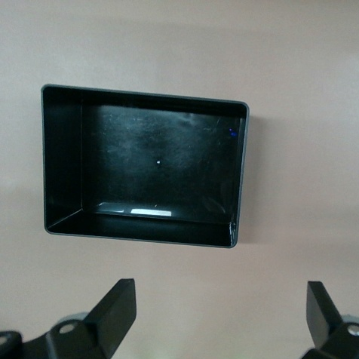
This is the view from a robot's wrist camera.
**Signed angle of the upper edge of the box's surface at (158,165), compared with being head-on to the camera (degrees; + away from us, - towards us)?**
-6

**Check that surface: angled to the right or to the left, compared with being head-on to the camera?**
left

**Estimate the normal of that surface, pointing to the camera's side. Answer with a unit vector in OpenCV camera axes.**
[-0.18, 0.15, -0.97]

